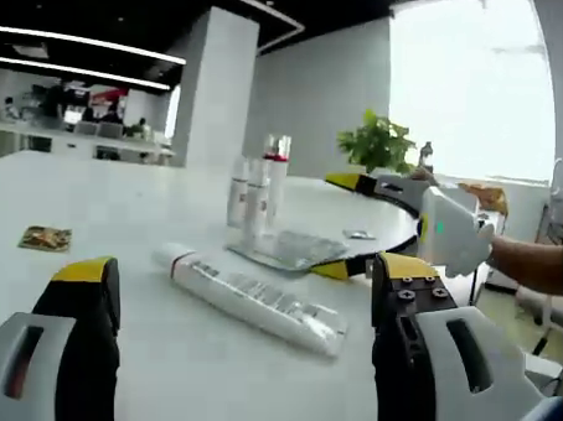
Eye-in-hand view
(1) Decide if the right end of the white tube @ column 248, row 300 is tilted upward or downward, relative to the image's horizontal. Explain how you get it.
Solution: Ends: right column 346, row 337; left column 157, row 250
Result: Down
